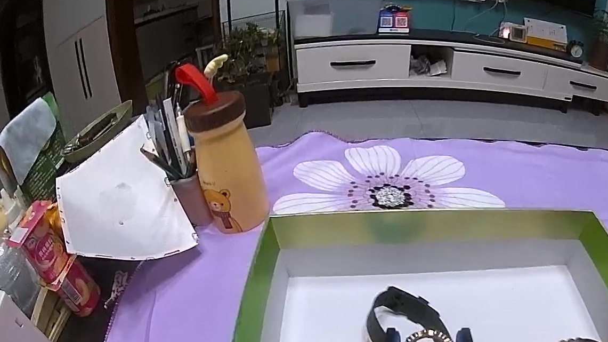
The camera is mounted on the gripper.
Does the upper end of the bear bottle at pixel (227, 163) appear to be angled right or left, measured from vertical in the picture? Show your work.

Ends: upper (210, 96); lower (249, 230)
Result: Left.

